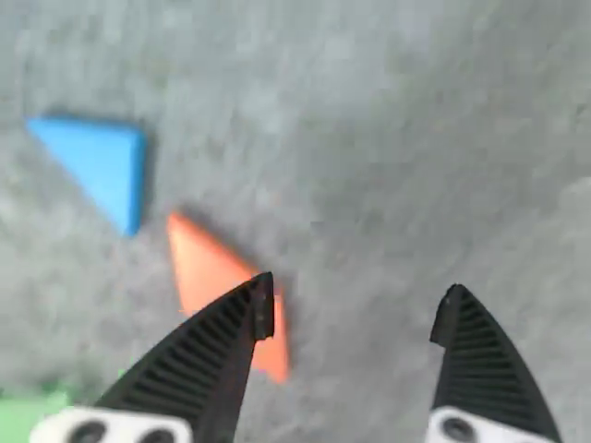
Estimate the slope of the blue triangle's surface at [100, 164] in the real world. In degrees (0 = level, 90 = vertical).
1 degree
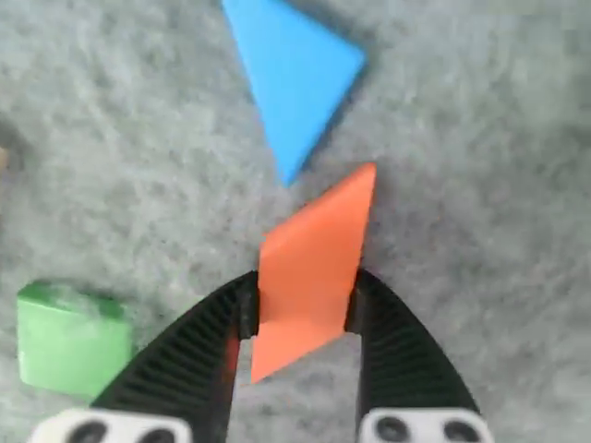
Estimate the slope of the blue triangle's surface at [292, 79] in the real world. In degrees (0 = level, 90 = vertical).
2 degrees
